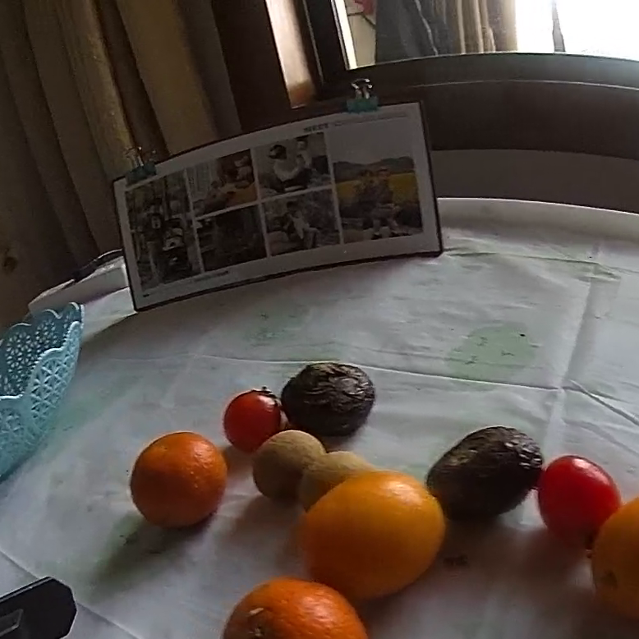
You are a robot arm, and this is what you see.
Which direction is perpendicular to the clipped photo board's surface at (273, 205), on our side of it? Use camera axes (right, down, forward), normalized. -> [-0.22, 0.12, -0.97]
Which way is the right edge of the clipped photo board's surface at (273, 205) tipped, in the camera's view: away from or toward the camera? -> Toward.
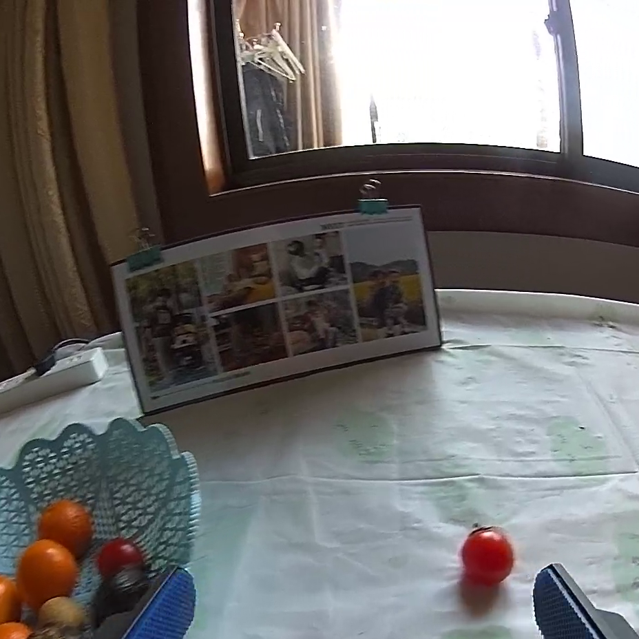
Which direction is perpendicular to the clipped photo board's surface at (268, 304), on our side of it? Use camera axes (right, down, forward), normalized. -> [0.16, 0.01, -0.99]
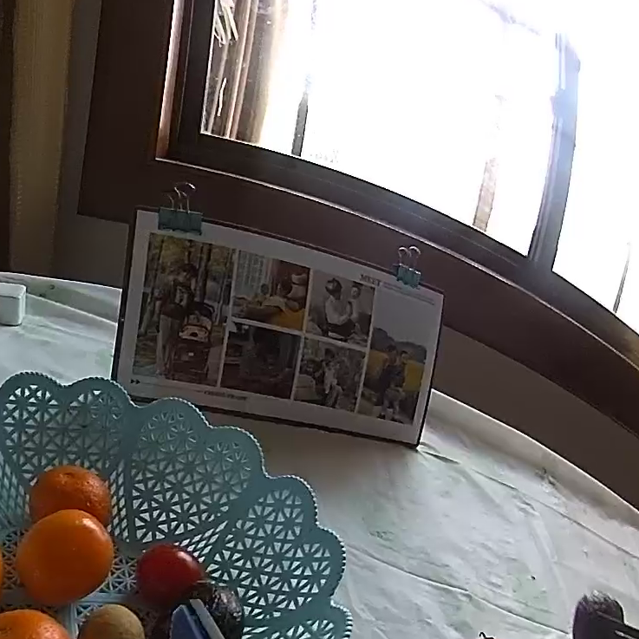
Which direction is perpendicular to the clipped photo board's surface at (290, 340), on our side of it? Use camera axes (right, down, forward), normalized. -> [0.48, 0.04, -0.88]
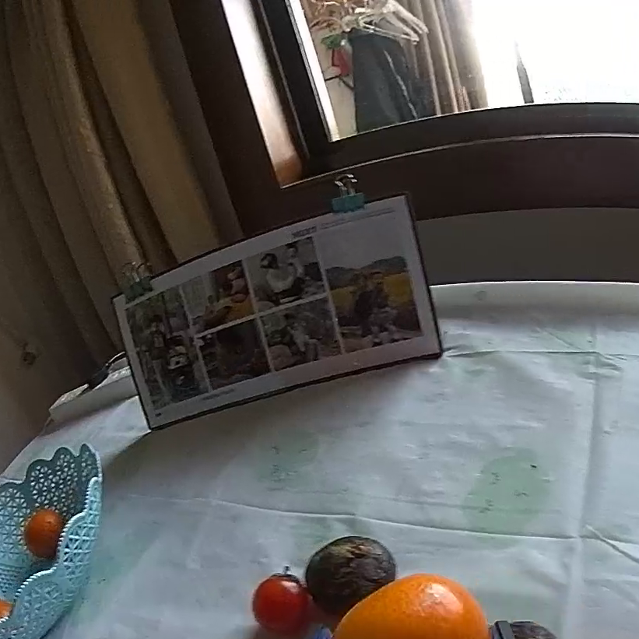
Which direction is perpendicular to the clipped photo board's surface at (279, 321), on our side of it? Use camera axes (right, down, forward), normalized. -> [-0.23, 0.05, -0.97]
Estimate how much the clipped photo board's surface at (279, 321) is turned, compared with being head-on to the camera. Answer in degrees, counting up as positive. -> -3
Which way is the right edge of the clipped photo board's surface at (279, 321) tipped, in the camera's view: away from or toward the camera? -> Toward.
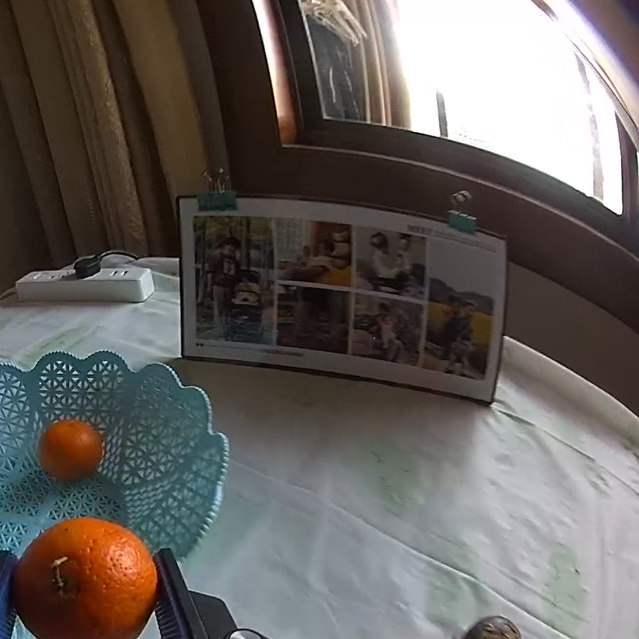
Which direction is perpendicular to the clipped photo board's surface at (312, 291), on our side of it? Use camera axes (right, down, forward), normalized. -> [0.05, 0.11, -0.99]
